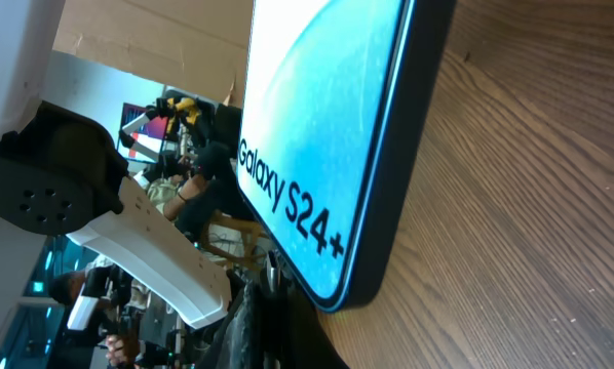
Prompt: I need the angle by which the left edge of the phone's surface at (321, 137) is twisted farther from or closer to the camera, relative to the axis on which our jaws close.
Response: farther by 67°

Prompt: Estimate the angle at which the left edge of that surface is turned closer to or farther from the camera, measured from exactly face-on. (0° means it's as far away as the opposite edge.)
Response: farther by 62°

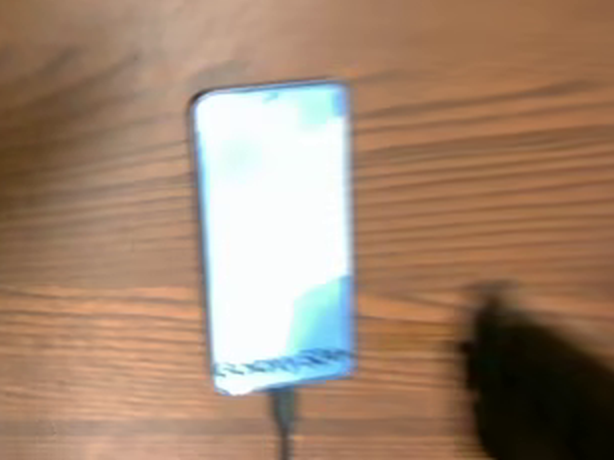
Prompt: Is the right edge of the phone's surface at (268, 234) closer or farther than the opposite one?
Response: farther

